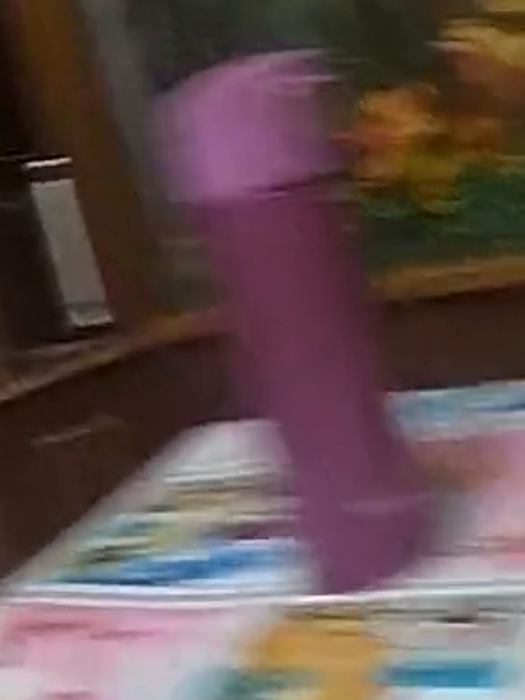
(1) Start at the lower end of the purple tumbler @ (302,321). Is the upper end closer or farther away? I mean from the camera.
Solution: Closer
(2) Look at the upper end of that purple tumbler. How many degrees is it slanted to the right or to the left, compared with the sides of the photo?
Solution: Left by 17°
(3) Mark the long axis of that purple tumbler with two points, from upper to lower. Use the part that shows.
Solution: (223,63) and (380,584)
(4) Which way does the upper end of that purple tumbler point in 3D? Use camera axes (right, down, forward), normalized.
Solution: [-0.30, -0.94, -0.19]
